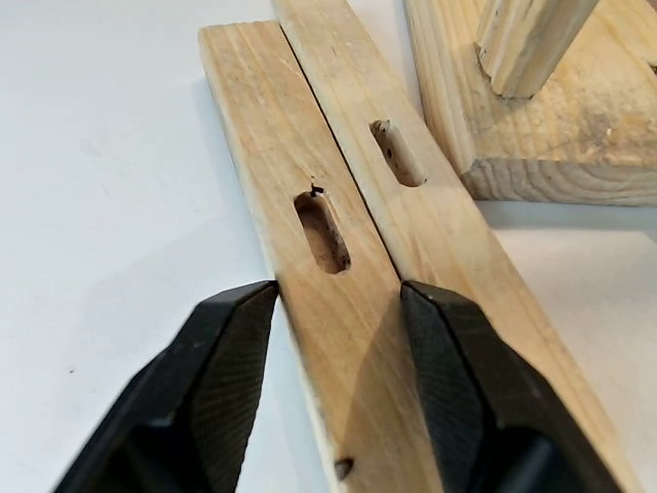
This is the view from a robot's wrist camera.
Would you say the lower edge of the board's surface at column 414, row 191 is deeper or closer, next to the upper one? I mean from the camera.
closer
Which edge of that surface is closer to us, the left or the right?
the left edge
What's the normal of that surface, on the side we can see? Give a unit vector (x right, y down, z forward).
[0.07, -0.43, -0.90]
